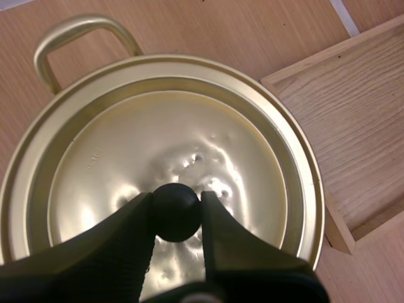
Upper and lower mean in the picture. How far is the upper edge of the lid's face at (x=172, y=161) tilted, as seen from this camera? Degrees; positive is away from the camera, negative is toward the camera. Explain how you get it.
Normal (right, down, forward): [0.11, -0.10, -0.99]
Result: 3
